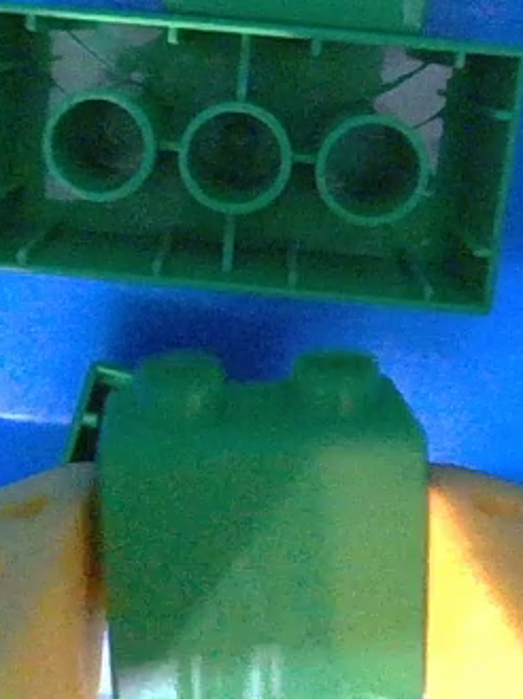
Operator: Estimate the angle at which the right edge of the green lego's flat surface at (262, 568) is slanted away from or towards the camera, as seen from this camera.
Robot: 3 deg away from the camera
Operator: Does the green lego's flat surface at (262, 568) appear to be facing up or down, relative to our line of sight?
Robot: down
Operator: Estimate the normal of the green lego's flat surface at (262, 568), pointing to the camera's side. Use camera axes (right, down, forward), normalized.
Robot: x=0.04, y=0.31, z=-0.95
